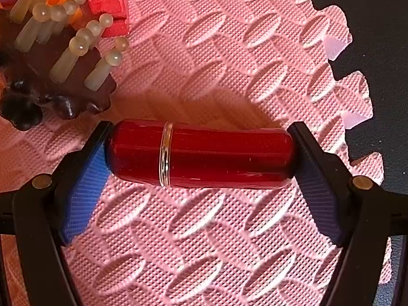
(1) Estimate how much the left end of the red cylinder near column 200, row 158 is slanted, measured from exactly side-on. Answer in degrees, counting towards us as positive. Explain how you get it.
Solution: Ends: left column 106, row 144; right column 294, row 164
Axis, right to left (right, down, forward): [-0.99, -0.10, -0.01]
Result: 0
